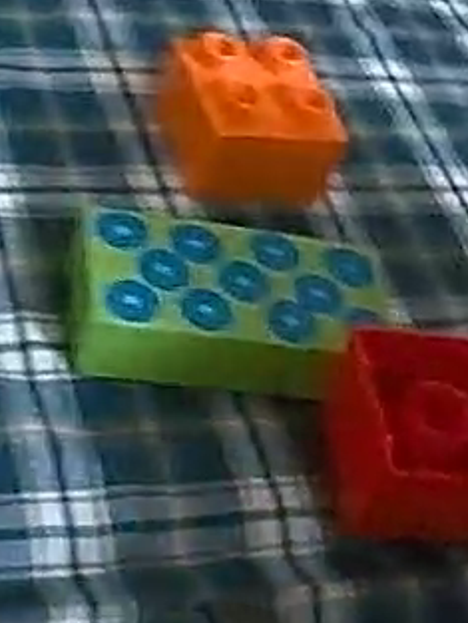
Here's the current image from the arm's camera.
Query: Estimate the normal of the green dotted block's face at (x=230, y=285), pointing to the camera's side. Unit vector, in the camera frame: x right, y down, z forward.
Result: [0.32, -0.64, -0.70]
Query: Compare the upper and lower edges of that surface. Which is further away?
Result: Upper.
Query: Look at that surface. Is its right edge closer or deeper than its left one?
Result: Deeper.
